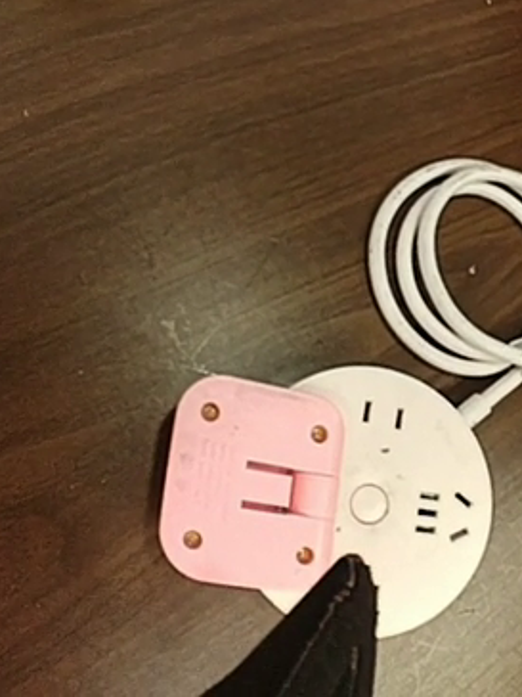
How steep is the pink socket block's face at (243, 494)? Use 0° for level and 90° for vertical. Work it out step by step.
Normal (right, down, forward): (0.18, -0.15, -0.97)
Up: (0.18, -0.15, -0.97)
Result: 0°
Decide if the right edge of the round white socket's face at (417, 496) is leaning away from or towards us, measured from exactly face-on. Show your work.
Normal (right, down, forward): (0.18, -0.15, -0.97)
Result: Away from us
